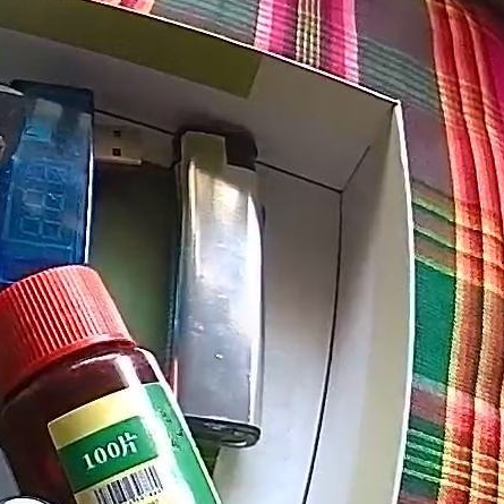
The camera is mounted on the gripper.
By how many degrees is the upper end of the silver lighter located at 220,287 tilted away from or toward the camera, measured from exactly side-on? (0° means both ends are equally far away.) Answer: away by 32 deg
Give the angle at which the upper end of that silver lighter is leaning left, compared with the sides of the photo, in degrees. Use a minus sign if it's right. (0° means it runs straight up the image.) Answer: 0
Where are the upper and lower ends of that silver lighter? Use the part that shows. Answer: 213,128 and 215,446
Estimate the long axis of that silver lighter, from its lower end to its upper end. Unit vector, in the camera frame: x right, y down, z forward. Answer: x=-0.06, y=-0.83, z=0.55
